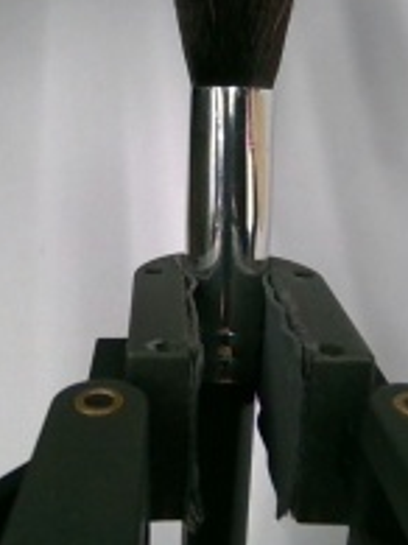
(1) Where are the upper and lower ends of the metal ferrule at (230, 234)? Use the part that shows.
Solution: (235, 87) and (225, 379)
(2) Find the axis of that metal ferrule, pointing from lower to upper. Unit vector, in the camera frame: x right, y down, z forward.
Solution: [0.03, -1.00, -0.08]
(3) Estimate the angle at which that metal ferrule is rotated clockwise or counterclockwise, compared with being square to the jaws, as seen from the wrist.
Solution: Clockwise by 1°
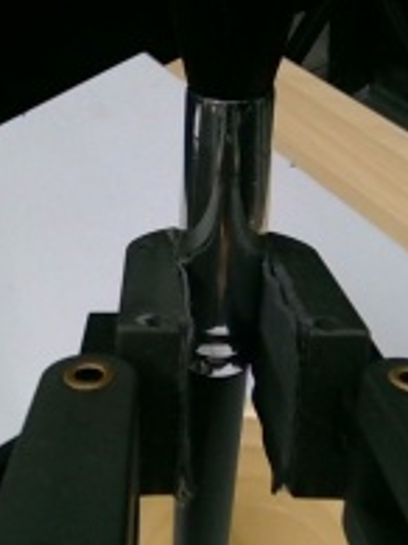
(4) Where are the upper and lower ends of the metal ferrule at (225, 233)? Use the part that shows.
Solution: (229, 93) and (220, 374)
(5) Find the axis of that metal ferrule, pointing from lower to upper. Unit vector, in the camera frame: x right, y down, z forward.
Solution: [0.02, -0.92, -0.39]
